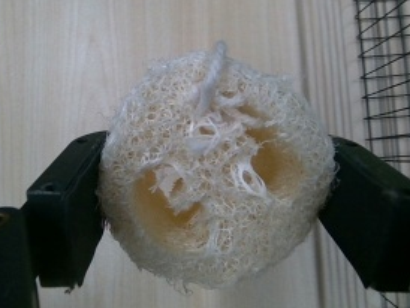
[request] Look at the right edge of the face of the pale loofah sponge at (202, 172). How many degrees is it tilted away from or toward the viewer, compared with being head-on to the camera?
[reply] away by 3°
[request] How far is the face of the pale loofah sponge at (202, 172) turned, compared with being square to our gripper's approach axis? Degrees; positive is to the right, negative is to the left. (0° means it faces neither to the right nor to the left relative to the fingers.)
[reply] -2
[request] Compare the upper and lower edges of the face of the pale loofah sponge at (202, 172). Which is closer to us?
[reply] upper
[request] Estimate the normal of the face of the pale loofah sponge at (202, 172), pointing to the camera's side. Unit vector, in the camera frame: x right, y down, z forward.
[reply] [0.05, 0.24, -0.97]
